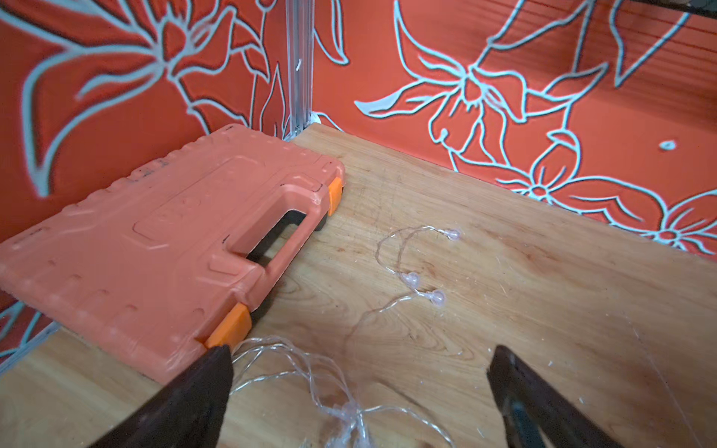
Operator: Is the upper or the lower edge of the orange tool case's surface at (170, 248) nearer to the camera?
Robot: Lower.
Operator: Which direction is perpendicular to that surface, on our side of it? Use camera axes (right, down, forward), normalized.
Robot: (0.14, -0.69, -0.71)
